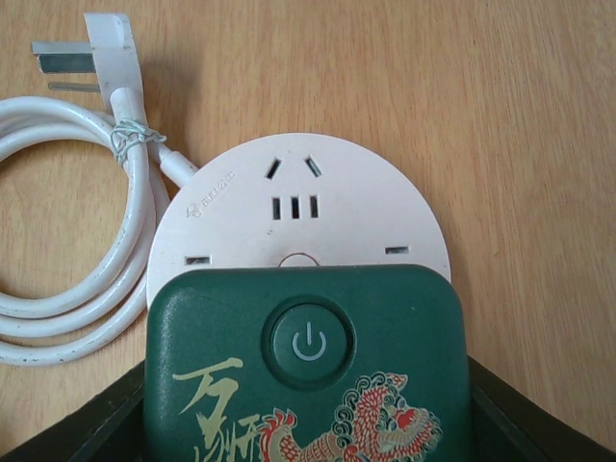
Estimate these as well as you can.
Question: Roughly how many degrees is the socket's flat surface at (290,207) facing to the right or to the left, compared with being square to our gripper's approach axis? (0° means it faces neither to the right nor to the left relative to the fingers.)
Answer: 1 degree right

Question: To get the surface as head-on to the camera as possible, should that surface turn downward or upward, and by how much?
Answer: turn it 16 degrees down

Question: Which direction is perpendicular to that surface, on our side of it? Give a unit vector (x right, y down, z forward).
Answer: [0.01, -0.22, -0.98]

